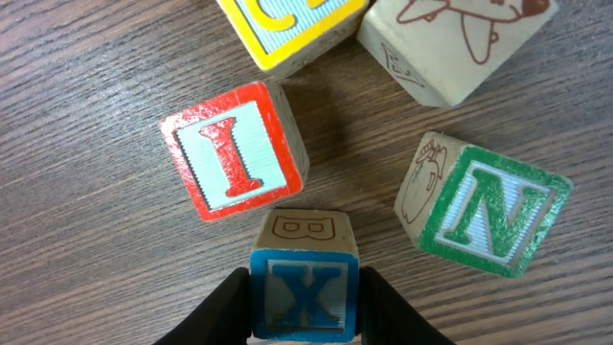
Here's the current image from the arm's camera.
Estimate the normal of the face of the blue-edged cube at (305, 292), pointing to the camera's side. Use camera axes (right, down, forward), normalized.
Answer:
x=-0.03, y=0.16, z=-0.99
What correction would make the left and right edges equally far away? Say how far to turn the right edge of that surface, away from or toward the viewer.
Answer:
Turn it away from the viewer by 2°.
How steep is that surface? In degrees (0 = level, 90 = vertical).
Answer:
5°.
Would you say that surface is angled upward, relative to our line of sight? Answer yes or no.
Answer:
No.
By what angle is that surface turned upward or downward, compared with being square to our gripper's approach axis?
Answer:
Up by 17°.
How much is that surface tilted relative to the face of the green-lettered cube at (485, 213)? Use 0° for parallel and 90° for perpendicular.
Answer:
6°.
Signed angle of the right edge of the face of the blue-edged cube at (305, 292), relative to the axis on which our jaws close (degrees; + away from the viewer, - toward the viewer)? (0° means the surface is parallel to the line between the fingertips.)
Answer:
-2
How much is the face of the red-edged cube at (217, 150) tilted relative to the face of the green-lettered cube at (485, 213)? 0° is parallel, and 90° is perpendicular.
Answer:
2°.
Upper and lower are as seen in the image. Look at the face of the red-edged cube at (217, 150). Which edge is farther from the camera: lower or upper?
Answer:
Lower.
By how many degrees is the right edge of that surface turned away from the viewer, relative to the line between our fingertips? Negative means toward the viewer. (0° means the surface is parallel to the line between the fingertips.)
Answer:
-4
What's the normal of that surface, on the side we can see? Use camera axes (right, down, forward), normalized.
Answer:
x=-0.07, y=0.27, z=-0.96
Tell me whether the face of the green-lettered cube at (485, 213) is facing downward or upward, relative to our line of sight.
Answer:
Down.
